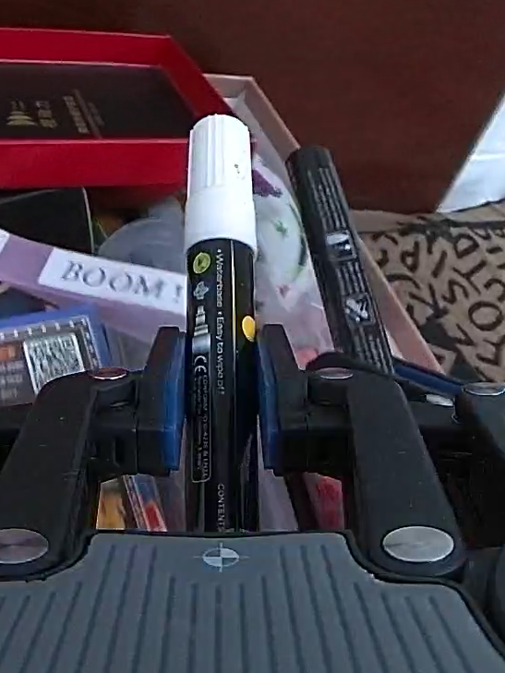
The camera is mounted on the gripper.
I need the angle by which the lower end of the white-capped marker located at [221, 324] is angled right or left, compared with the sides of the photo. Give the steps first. Ends: lower [224, 532]; upper [218, 115]
Result: 1° right
